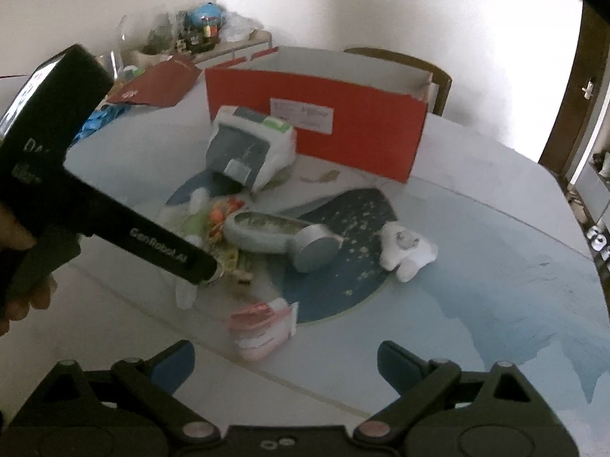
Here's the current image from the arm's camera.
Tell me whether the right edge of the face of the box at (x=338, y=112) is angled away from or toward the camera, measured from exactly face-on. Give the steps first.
Normal (right, down, forward): x=-0.40, y=0.66, z=-0.64
Result: toward
